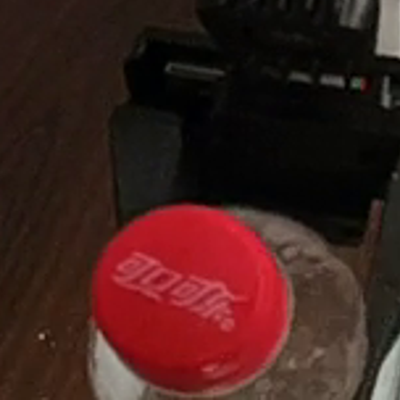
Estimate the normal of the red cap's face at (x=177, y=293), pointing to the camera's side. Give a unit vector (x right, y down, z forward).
(-0.11, -0.26, -0.96)
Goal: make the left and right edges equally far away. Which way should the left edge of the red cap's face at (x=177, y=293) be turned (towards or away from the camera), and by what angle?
Turn it 8 degrees towards the camera.
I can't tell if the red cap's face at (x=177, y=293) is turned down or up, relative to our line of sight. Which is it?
Up.
